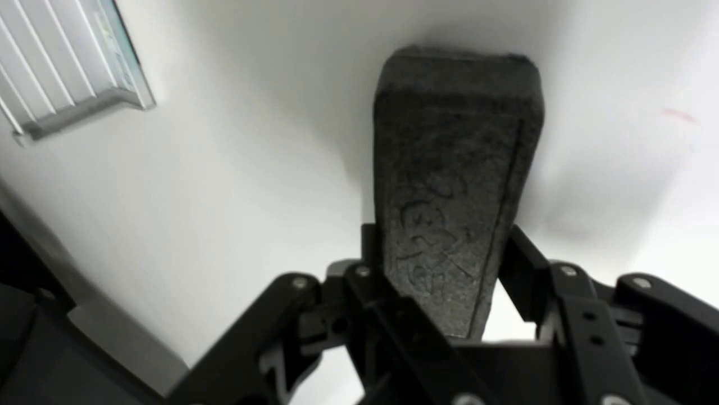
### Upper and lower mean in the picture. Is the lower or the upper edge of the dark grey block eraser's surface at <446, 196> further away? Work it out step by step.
Normal (right, down, forward): [-0.19, 0.52, -0.83]
Result: lower

